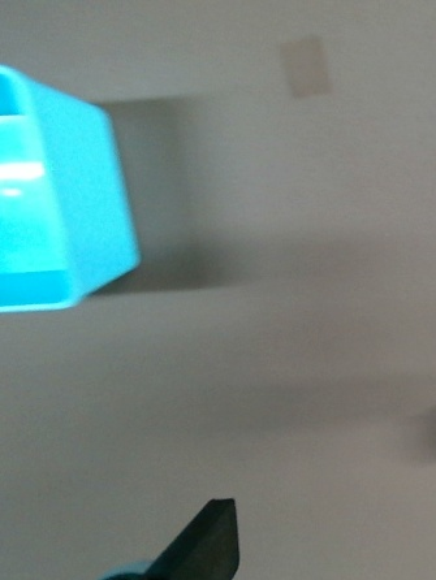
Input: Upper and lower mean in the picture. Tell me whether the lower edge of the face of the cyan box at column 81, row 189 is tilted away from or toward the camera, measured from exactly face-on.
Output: toward
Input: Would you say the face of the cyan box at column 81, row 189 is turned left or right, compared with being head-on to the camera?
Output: right
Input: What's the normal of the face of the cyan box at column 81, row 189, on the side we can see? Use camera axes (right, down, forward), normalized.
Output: [0.95, -0.08, -0.32]
